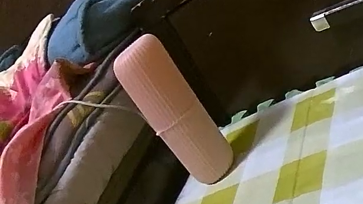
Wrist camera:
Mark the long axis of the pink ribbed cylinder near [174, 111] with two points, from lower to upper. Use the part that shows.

[224, 176] and [129, 45]

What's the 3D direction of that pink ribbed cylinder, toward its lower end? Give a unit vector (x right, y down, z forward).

(0.59, 0.76, 0.28)

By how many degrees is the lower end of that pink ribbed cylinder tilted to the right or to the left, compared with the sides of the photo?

Right by 36°

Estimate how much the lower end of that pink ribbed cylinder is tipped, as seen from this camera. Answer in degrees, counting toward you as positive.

-17

